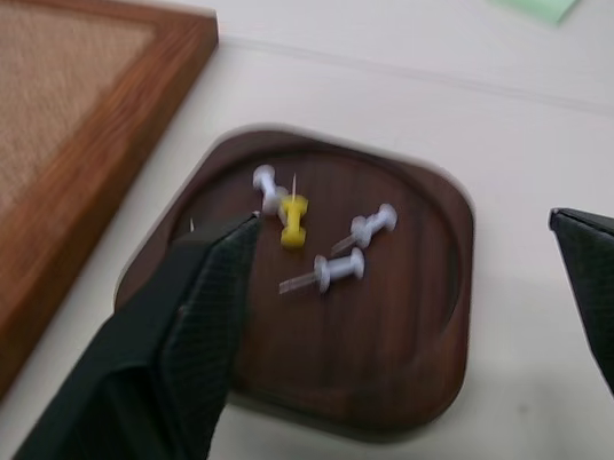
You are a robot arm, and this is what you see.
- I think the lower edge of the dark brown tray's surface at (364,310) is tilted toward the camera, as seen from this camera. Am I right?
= Yes.
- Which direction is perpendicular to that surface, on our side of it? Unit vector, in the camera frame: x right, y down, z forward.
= [0.04, -0.60, -0.80]
